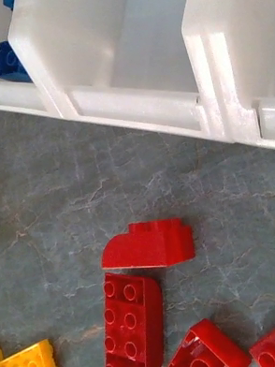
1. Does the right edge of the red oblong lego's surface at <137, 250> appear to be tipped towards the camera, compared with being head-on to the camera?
yes
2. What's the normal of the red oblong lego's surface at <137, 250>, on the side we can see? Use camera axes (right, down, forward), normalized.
(-0.59, -0.03, -0.81)
